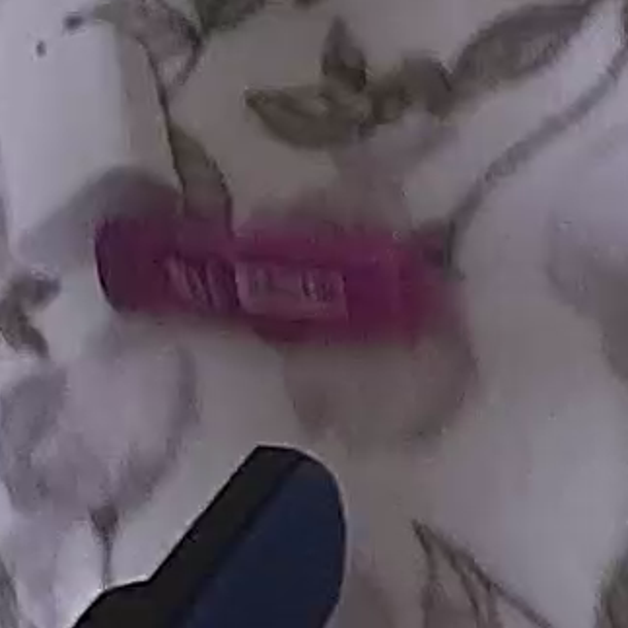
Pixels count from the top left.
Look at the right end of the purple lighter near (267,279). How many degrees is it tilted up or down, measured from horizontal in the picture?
6 deg down

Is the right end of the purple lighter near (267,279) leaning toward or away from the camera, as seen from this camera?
toward the camera

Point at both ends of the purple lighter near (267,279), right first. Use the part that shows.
(443,297) and (94,258)

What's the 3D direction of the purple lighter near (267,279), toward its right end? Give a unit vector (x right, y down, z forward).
x=0.87, y=0.09, z=-0.49

